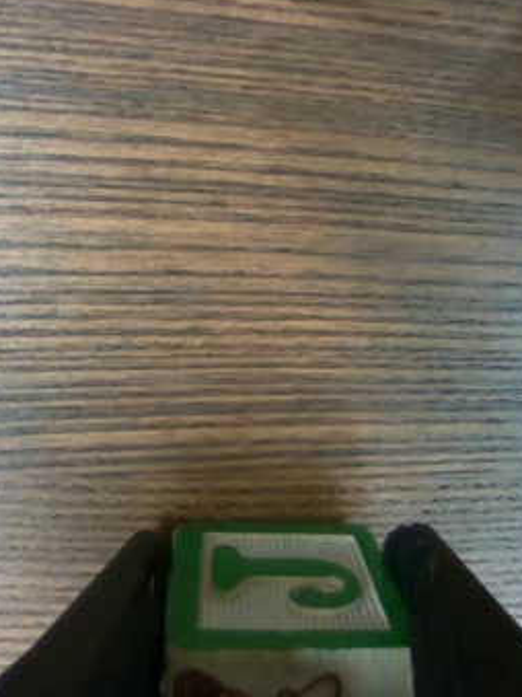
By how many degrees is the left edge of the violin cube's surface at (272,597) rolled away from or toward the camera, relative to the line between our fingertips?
4 degrees toward the camera.
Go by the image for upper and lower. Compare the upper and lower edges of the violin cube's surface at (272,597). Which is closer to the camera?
The lower edge.
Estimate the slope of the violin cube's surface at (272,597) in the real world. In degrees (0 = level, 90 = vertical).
89 degrees.
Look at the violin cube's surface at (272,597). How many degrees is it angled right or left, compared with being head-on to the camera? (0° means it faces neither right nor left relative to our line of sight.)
7 degrees right.
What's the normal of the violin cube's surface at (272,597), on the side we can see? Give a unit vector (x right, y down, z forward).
x=0.07, y=-0.97, z=-0.24
